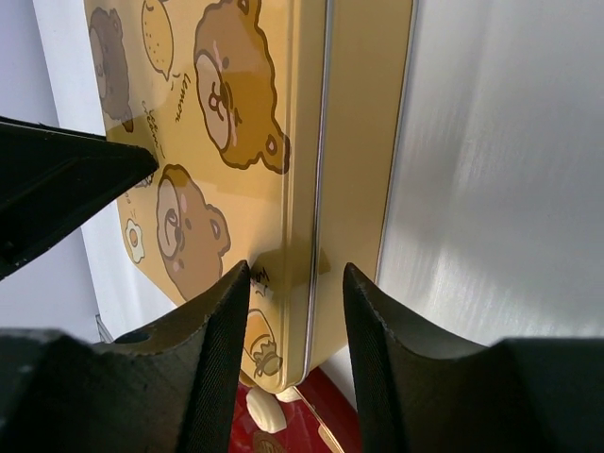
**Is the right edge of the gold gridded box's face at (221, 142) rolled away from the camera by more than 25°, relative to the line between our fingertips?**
No.

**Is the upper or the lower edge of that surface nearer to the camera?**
Upper.

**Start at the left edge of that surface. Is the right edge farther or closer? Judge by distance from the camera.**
Closer.

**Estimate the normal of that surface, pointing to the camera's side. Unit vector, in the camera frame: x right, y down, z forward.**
(-0.72, 0.26, -0.64)

